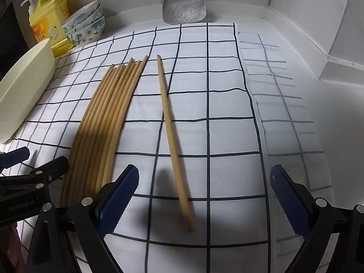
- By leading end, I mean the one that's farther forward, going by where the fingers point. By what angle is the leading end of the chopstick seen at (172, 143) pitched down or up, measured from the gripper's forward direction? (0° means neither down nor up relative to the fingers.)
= 41° up
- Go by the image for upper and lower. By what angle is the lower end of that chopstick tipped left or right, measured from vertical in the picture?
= 10° right
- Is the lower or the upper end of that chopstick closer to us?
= lower
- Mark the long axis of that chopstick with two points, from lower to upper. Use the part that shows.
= (191, 230) and (159, 54)
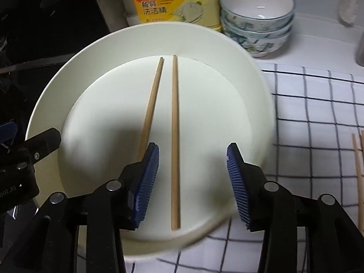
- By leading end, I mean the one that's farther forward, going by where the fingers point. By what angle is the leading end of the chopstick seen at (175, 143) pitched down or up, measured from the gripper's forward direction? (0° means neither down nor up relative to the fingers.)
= 41° up
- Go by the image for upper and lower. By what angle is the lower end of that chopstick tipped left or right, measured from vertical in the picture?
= 0°
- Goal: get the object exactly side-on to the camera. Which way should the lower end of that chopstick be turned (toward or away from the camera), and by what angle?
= turn it 29° away from the camera
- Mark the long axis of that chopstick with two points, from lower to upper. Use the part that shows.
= (176, 230) and (176, 55)
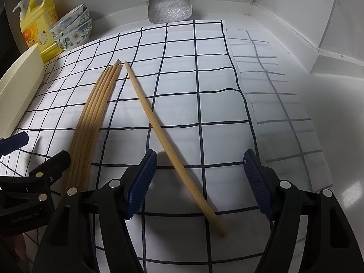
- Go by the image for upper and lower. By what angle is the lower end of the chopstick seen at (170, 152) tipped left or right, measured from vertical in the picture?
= 30° right
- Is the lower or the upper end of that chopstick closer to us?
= lower
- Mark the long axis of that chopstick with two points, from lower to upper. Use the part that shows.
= (225, 235) and (126, 61)
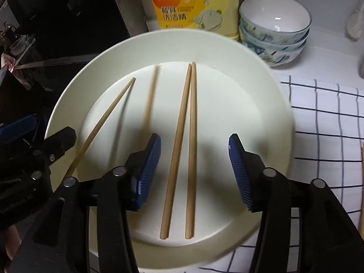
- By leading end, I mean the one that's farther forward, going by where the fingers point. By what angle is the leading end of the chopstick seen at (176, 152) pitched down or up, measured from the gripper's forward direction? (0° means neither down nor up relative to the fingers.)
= 42° up
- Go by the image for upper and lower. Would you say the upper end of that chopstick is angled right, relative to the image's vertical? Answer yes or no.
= yes
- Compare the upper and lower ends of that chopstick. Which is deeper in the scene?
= upper
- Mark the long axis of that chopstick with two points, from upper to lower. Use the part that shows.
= (190, 63) and (163, 239)
